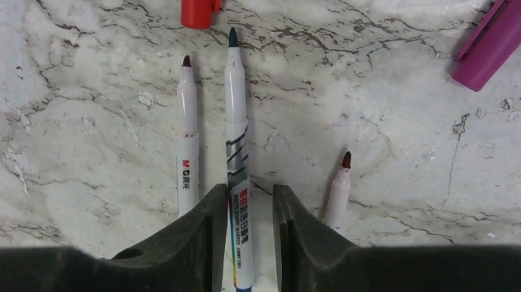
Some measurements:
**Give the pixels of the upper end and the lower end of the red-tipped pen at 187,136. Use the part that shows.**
187,55 and 188,216

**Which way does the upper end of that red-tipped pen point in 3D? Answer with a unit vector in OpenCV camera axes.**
[0.07, -0.94, -0.32]

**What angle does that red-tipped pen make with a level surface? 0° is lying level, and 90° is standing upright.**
6 degrees

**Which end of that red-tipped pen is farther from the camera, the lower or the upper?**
Lower

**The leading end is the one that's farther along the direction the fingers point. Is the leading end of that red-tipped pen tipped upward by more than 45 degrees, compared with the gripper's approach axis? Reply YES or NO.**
YES

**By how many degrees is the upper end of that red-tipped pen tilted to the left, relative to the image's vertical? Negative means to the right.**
0

